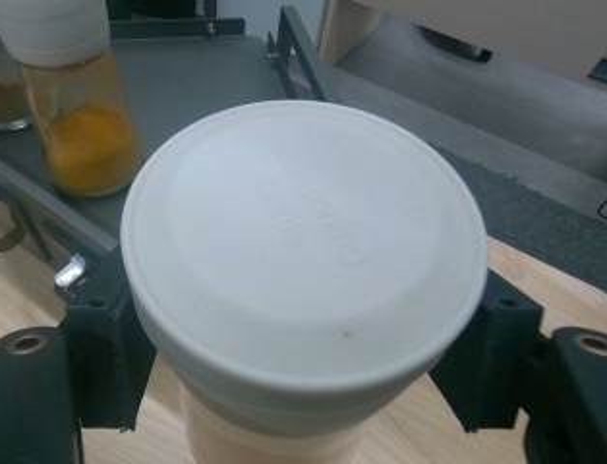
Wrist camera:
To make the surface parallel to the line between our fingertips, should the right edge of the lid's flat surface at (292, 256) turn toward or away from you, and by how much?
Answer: 0 degrees
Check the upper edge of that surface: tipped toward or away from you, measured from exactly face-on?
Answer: away
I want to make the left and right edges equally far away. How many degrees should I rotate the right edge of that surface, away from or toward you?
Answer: turn it toward me by 7 degrees
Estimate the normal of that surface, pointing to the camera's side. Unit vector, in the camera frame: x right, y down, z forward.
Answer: (0.12, -0.59, -0.80)
